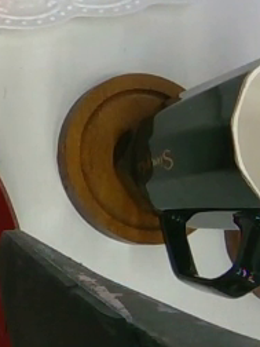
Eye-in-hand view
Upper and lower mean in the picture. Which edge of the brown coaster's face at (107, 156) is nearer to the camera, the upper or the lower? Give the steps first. Normal (right, down, forward): (0.54, -0.13, -0.83)
Result: Lower.
